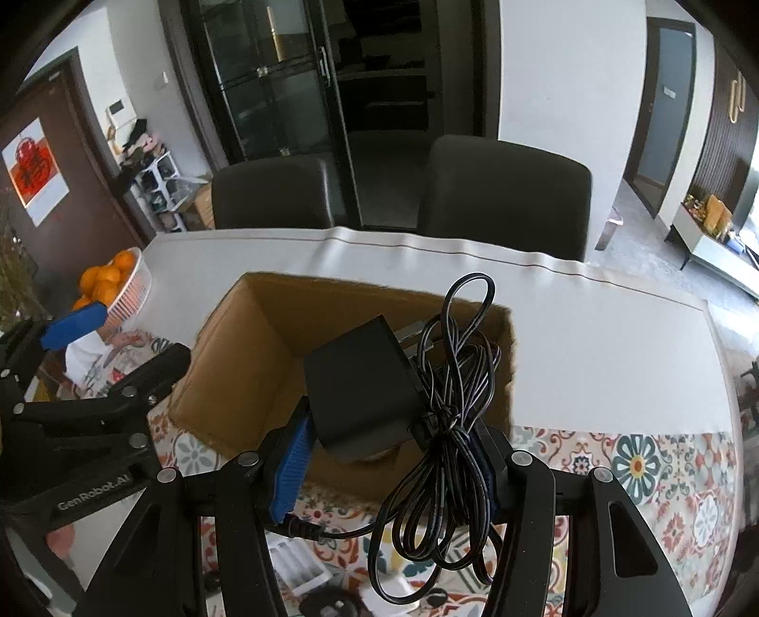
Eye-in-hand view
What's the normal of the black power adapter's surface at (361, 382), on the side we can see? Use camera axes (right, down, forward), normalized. (-0.27, -0.69, -0.67)
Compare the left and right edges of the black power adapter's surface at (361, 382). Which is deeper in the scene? left
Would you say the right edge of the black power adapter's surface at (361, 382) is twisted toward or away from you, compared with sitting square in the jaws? toward
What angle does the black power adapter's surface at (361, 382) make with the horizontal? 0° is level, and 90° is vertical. 11°
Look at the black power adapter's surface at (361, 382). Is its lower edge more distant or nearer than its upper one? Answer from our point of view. nearer
